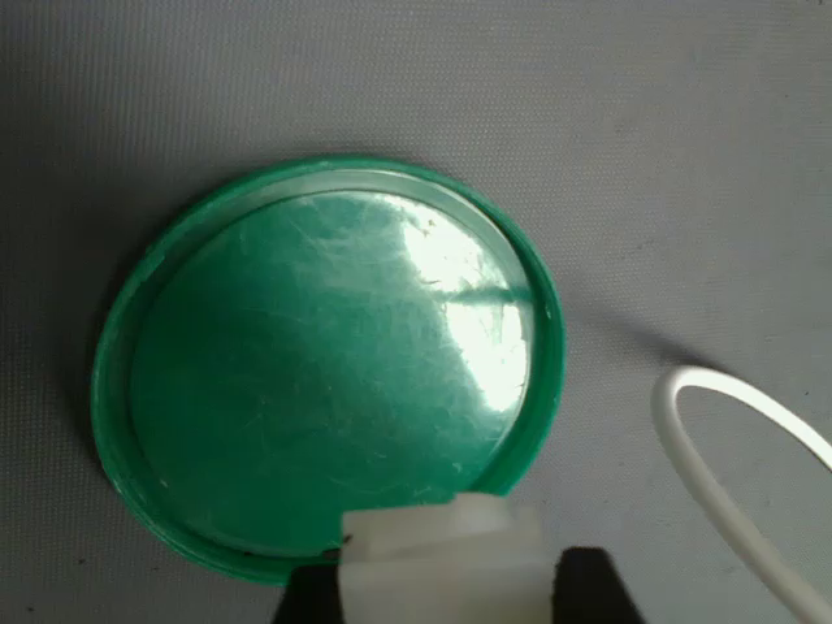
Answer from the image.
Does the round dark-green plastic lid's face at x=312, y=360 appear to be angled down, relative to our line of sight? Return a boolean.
true
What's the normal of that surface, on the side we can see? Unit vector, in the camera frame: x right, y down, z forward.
x=0.24, y=0.34, z=-0.91
